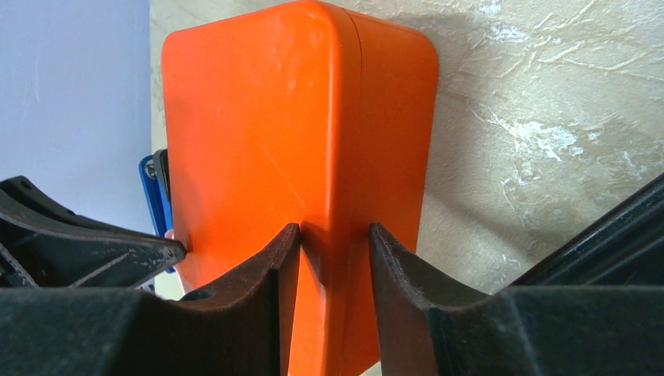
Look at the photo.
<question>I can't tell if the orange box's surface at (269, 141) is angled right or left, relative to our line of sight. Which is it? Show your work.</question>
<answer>Normal (right, down, forward): x=-0.73, y=0.16, z=-0.66
Result: left</answer>
